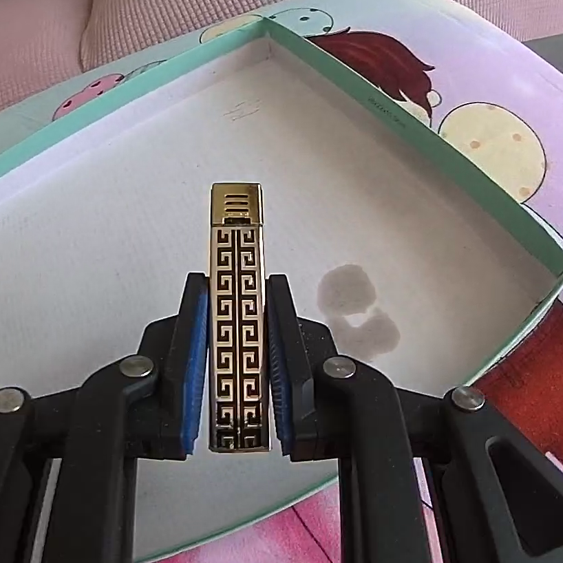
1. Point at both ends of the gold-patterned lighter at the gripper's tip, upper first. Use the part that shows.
(236, 182) and (240, 452)
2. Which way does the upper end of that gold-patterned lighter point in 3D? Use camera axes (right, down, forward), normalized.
(-0.07, -0.93, 0.37)
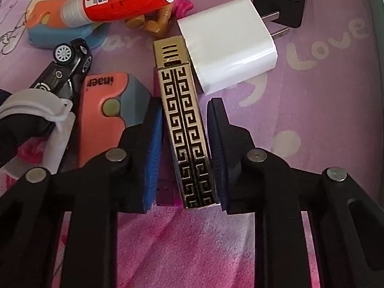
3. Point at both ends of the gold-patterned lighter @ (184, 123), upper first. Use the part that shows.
(167, 38) and (201, 207)
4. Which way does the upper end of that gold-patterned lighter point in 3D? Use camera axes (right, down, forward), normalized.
(-0.20, -0.97, 0.10)
